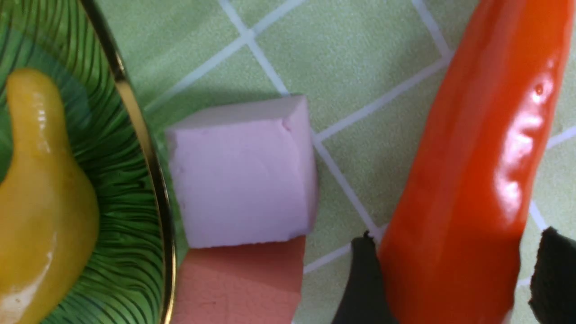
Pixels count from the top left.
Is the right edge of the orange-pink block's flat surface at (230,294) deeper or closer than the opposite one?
Closer.

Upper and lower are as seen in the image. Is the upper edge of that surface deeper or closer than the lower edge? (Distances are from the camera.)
Closer.

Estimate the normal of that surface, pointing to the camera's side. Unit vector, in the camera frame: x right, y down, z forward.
[-0.13, 0.29, -0.95]

